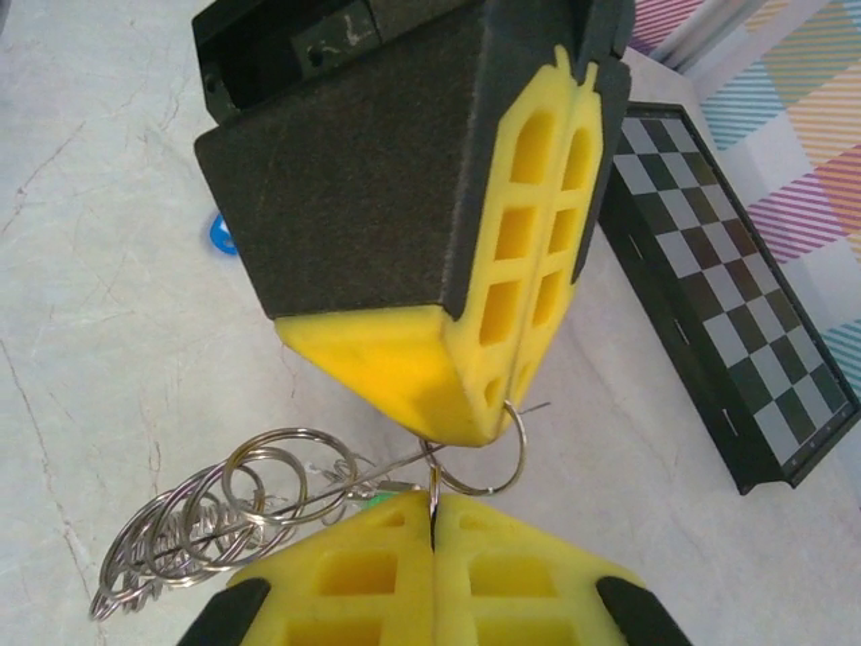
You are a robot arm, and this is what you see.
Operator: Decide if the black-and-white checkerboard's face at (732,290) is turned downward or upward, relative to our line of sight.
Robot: up
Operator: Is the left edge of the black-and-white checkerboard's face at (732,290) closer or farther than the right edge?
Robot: closer
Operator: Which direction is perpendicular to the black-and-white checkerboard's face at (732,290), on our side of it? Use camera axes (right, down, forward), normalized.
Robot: (0.49, -0.39, -0.78)
